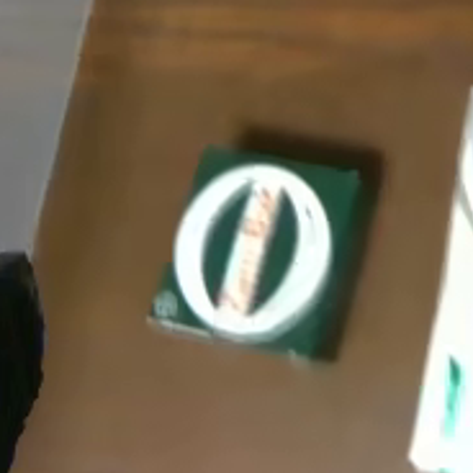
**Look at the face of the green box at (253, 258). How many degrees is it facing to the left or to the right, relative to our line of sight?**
24 deg left.

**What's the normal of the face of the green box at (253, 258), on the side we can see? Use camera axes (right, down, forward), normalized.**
x=-0.42, y=-0.16, z=-0.89

